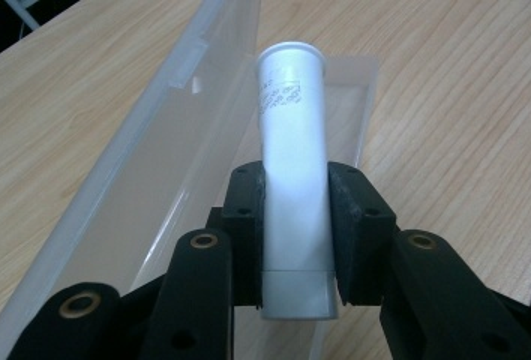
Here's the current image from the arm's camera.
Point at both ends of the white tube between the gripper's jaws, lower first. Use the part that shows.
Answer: (304, 319) and (290, 42)
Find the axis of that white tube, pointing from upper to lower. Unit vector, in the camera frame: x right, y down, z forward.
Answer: x=0.01, y=0.94, z=-0.35
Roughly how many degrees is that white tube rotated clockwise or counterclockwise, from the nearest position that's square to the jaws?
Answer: counterclockwise by 1 deg
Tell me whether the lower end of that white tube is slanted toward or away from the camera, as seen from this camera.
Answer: toward
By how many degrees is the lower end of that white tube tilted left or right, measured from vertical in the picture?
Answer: right by 3 deg
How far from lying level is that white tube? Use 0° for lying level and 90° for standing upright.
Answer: 12 deg
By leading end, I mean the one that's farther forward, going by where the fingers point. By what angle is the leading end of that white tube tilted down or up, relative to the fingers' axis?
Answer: up by 52 deg
